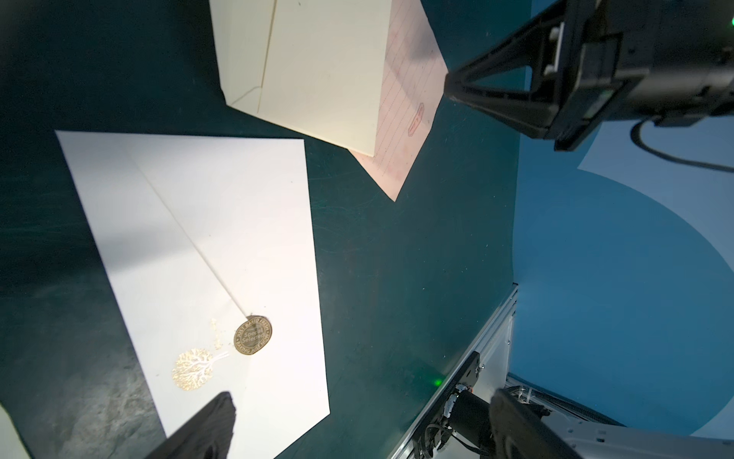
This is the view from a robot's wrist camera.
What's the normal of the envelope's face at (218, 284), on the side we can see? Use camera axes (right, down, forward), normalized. x=0.69, y=0.17, z=-0.70
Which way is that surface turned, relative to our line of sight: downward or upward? Downward
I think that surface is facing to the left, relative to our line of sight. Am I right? No
